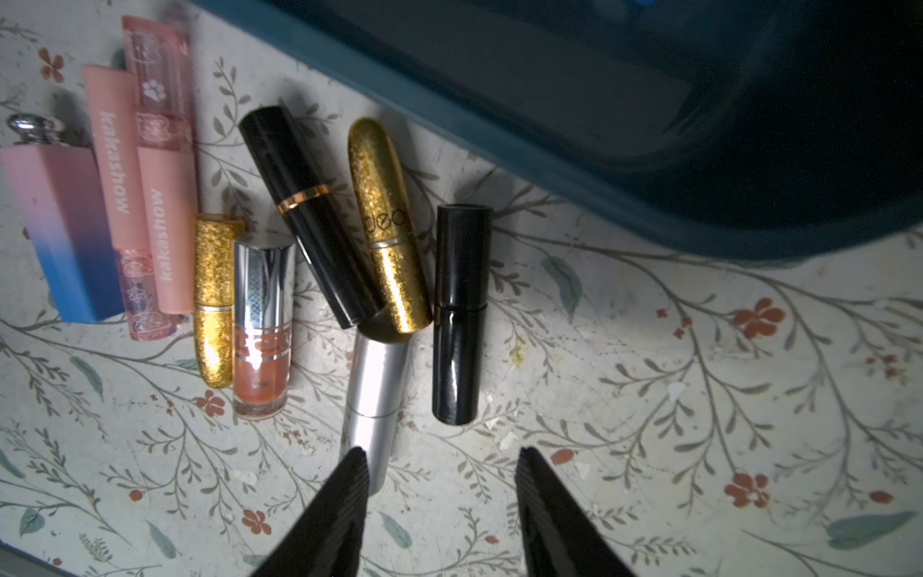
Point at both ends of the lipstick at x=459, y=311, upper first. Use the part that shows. x=460, y=204 and x=457, y=425
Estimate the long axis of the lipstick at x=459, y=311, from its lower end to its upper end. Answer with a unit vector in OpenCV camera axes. x=0.02, y=-0.96, z=-0.29
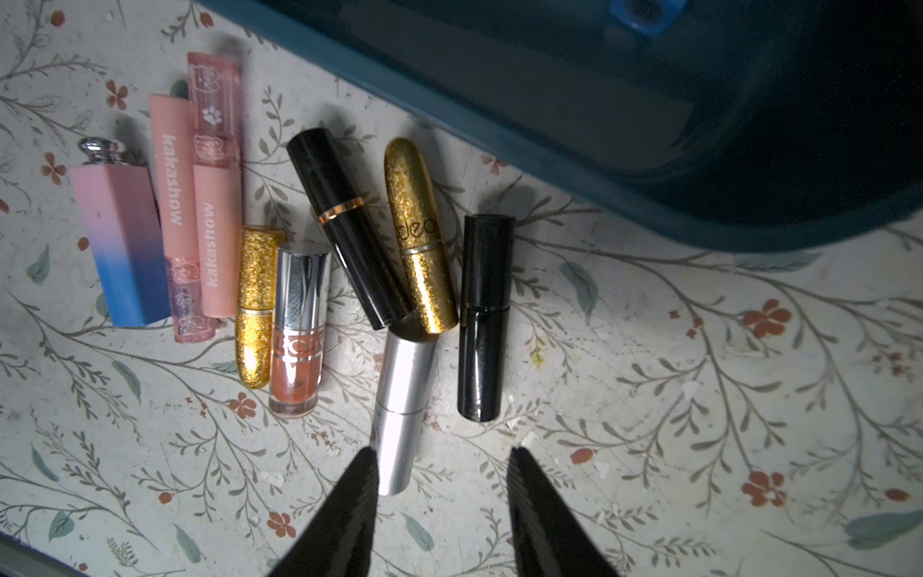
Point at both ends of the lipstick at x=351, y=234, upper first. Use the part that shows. x=301, y=132 and x=395, y=322
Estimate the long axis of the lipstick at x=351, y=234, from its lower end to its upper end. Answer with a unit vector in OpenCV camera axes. x=-0.43, y=-0.88, z=-0.18
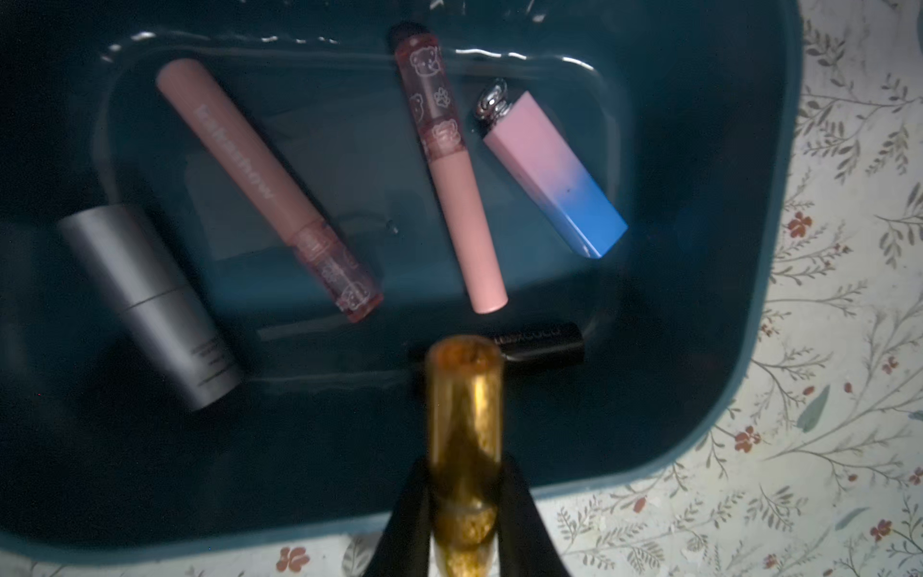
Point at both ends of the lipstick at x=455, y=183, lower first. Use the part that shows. x=491, y=312 and x=409, y=20
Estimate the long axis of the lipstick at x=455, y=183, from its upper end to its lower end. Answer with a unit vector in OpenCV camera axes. x=0.29, y=0.92, z=0.26
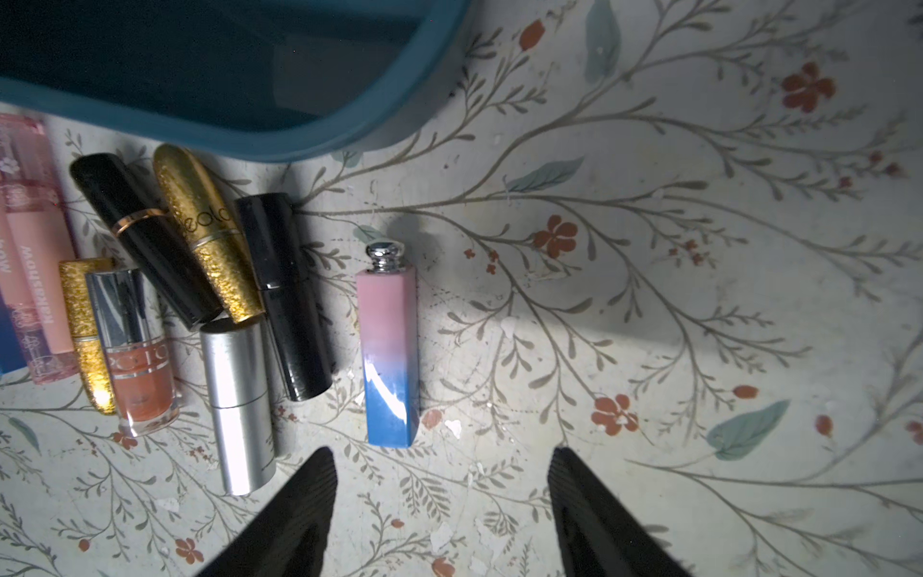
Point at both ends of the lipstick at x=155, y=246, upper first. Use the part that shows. x=88, y=155 and x=210, y=321
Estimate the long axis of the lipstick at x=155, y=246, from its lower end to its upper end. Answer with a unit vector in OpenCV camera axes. x=-0.58, y=-0.81, z=-0.11
